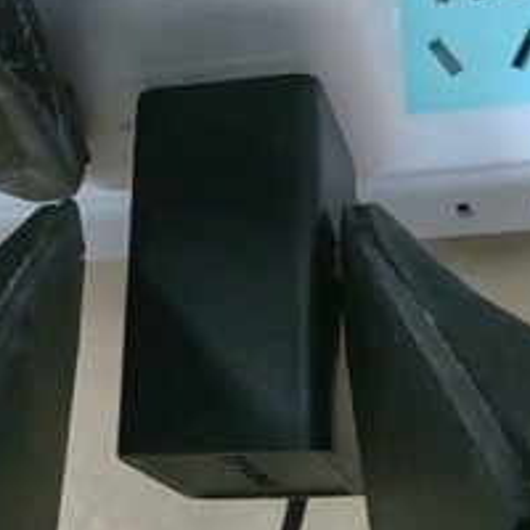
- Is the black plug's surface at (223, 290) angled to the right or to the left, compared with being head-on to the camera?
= Left
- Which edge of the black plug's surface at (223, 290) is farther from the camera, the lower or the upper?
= Upper
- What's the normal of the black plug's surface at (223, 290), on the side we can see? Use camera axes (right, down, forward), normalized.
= (-0.21, -0.28, -0.94)
